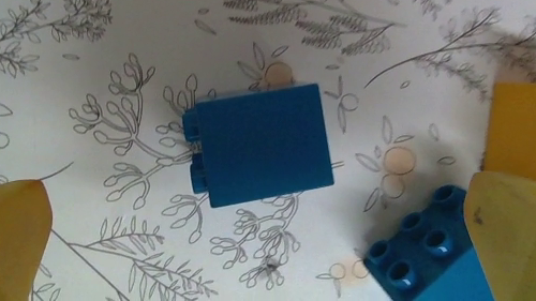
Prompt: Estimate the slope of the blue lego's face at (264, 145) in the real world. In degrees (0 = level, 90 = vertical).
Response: 3 degrees.

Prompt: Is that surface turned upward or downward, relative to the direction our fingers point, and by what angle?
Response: 31 degrees up.

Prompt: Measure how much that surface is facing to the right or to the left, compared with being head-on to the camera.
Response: 6 degrees right.

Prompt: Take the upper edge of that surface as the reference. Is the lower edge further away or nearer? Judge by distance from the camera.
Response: Further away.

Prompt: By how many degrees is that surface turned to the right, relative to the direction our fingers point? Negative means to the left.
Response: 5

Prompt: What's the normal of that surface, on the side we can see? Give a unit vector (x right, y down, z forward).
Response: x=0.10, y=0.16, z=-0.98

